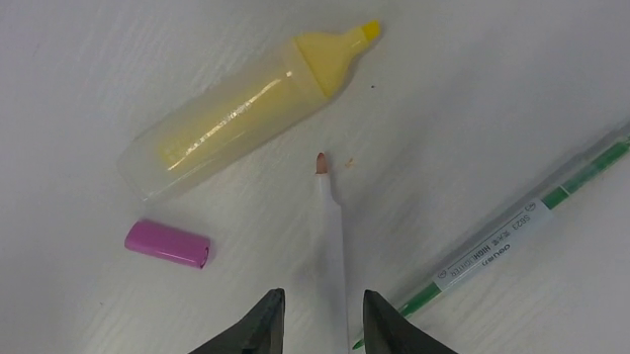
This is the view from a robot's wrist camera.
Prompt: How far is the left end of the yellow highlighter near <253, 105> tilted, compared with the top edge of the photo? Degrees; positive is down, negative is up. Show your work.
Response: Ends: left <130, 185>; right <379, 24>
Result: 33

